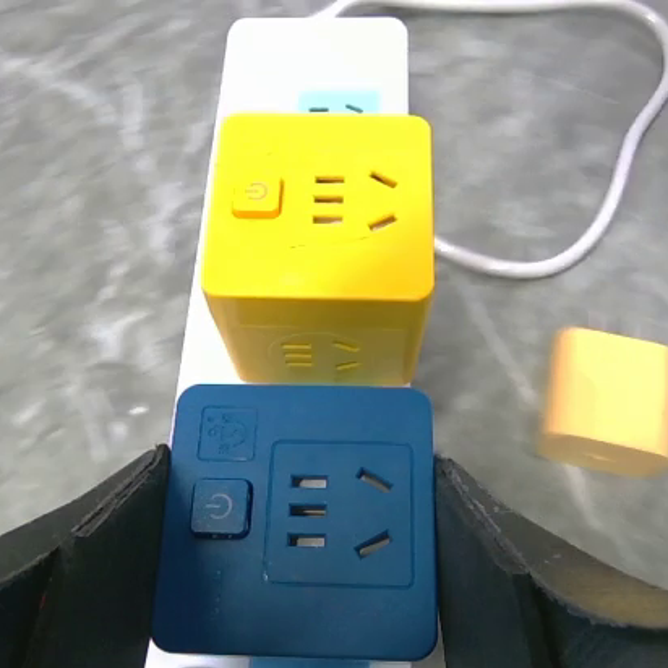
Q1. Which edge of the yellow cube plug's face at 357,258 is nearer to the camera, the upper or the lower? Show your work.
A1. Normal (right, down, forward): [-0.02, -0.43, -0.90]
Result: The lower edge.

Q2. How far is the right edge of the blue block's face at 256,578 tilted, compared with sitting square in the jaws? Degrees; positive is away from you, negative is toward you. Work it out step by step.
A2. Normal (right, down, forward): [-0.03, -0.45, -0.89]
Line between the fingertips: [1.00, 0.01, 0.00]
Result: -2

